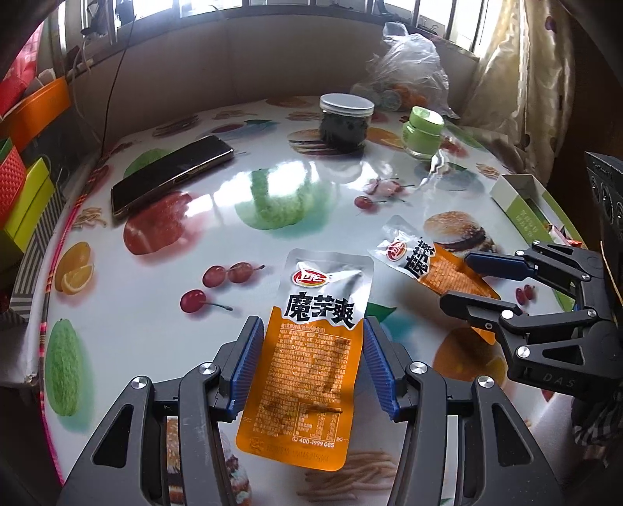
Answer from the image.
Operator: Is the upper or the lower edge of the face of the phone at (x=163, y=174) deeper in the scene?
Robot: Upper
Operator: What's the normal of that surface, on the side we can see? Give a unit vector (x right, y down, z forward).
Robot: x=0.07, y=-0.57, z=-0.82
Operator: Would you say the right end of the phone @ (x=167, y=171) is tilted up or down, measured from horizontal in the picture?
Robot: Up
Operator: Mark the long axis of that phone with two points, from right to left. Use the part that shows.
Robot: (x=230, y=141) and (x=109, y=208)
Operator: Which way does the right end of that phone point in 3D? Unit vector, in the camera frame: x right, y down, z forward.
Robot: x=0.74, y=-0.52, z=0.42
